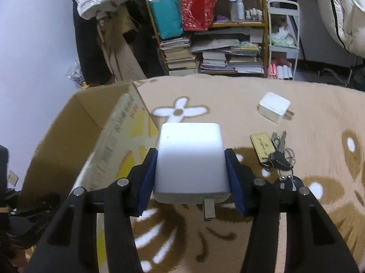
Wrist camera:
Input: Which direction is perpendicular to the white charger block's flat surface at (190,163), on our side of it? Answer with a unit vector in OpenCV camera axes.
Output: (-0.05, -0.58, -0.81)
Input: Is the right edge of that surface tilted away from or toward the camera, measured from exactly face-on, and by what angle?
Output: Toward by 1°.
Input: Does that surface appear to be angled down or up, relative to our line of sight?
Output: Up.
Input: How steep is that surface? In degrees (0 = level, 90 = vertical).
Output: 10°.
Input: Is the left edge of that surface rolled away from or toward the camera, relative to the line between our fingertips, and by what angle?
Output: Away by 1°.
